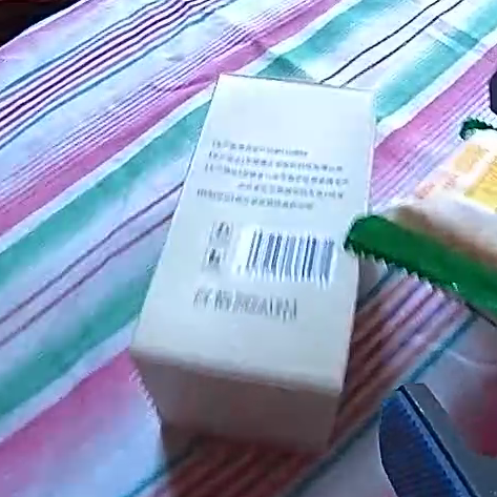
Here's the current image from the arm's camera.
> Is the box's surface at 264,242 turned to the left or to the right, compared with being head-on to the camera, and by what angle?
3 deg left
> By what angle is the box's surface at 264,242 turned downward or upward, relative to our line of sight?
34 deg up
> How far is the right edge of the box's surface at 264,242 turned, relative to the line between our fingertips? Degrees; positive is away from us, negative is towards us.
-11
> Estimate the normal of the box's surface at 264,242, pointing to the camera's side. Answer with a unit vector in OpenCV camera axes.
(-0.06, -0.55, -0.83)
